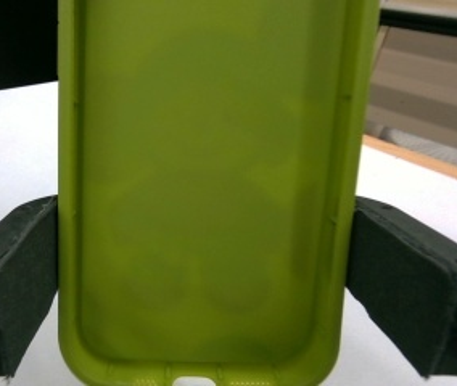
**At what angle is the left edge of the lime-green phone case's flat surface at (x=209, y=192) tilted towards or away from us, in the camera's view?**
towards us by 6 degrees

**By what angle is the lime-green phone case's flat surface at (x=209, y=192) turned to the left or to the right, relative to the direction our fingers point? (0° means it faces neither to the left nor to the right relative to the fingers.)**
to the left by 1 degree

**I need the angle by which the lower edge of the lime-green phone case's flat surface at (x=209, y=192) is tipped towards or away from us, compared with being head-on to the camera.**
away from us by 7 degrees

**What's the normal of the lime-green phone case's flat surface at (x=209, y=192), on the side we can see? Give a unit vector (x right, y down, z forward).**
x=0.16, y=0.13, z=-0.98

